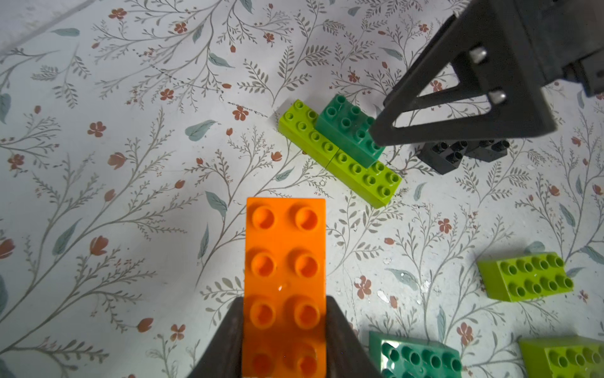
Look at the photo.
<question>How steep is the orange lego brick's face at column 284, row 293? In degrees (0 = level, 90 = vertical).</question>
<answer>9°</answer>
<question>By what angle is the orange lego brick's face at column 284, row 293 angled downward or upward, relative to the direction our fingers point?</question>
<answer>35° up</answer>
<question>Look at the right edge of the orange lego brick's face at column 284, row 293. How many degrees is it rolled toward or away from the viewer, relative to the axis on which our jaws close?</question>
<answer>2° away</answer>
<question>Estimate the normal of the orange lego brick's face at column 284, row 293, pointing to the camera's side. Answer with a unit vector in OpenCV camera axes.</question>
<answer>[0.11, -0.13, -0.99]</answer>
